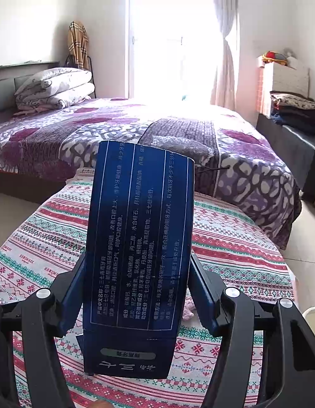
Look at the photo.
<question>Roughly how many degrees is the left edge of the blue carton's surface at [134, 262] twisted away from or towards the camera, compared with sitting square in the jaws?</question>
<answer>3 degrees towards</answer>
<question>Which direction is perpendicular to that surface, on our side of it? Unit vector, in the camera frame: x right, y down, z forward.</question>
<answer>(0.16, -0.15, -0.98)</answer>
